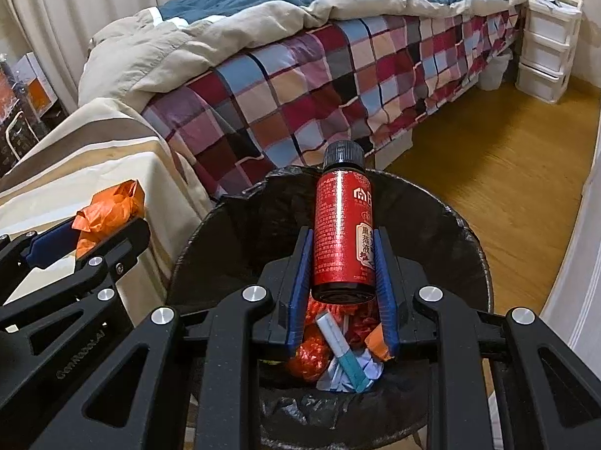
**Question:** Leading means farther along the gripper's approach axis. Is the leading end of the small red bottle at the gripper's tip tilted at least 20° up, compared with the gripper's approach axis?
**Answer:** Yes

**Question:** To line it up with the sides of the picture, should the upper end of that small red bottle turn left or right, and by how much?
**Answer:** Turn it left by 2°

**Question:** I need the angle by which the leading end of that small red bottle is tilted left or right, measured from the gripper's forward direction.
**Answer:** Right by 2°

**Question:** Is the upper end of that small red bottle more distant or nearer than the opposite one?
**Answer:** More distant

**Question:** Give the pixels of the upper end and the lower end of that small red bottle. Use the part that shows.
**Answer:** column 347, row 140 and column 340, row 304

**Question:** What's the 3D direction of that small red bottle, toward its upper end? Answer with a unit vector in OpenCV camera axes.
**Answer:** x=0.12, y=-0.86, z=0.50

